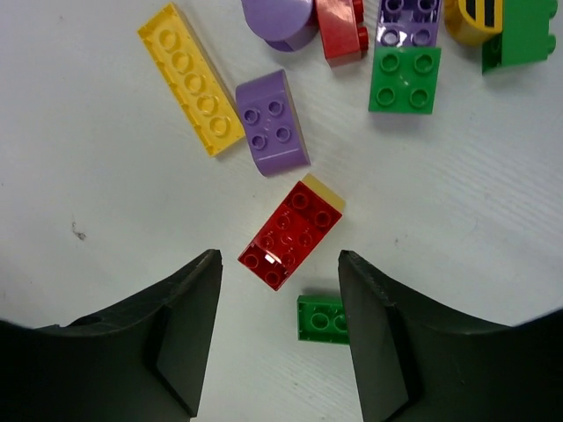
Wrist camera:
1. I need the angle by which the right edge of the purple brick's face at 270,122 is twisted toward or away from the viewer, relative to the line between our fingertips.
Toward the viewer by 12 degrees.
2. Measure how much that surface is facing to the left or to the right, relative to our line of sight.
To the left by 14 degrees.
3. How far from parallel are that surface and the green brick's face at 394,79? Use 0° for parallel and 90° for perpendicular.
1 degree.
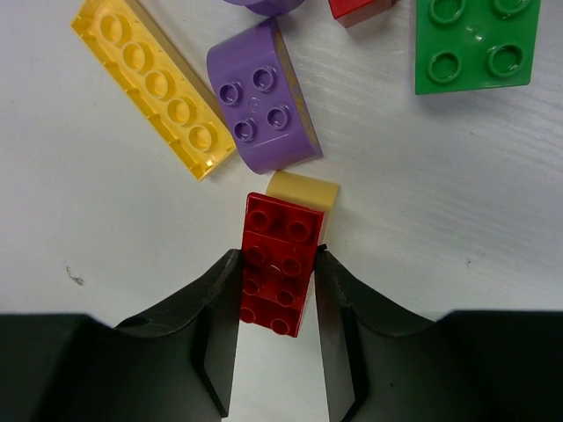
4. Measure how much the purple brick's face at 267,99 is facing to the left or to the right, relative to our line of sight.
To the left by 19 degrees.
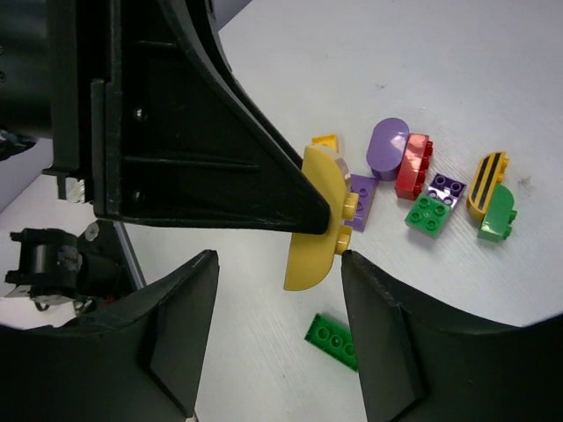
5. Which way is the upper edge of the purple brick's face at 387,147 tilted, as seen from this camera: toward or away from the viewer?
Away from the viewer.
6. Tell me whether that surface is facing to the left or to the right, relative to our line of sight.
To the left.
